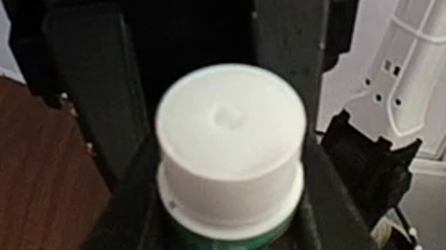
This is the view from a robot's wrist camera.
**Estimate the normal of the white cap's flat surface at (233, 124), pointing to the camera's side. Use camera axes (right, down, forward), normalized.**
x=0.00, y=-0.55, z=-0.84

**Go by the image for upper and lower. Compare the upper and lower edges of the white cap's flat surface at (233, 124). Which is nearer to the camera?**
the lower edge

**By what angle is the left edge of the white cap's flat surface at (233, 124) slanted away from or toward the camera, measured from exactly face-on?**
1 deg toward the camera

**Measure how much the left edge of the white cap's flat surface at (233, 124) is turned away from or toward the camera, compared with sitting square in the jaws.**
0 deg

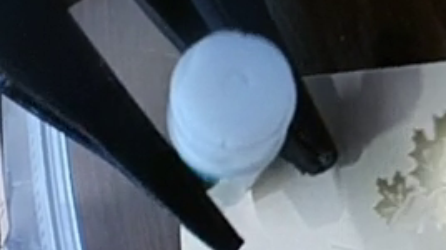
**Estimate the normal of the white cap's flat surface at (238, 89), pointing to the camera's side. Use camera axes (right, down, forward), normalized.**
x=-0.02, y=-0.19, z=-0.98

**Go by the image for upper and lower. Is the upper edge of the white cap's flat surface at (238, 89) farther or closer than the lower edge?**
farther

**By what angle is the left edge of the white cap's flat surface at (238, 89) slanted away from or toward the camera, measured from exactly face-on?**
0 deg

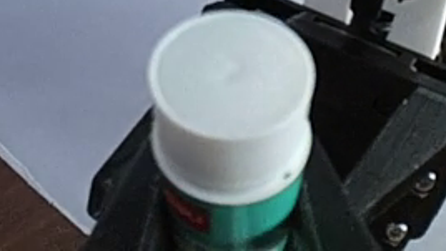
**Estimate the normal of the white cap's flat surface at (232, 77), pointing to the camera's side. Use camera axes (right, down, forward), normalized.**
x=-0.01, y=-0.37, z=-0.93

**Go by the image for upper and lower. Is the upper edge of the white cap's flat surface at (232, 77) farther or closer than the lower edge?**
farther

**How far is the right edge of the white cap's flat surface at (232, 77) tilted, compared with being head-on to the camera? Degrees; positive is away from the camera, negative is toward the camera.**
0

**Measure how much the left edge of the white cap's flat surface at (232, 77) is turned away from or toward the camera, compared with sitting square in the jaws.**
0 deg

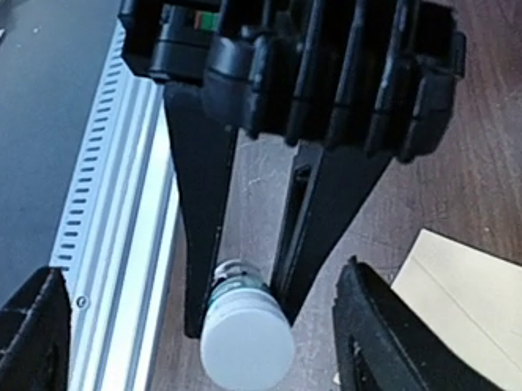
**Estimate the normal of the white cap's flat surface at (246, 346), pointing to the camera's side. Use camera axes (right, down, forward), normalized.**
x=0.07, y=0.09, z=-0.99

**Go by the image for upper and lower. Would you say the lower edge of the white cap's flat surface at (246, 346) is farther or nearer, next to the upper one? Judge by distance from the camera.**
farther

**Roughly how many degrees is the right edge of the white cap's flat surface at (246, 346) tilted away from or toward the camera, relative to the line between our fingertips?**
2 deg toward the camera

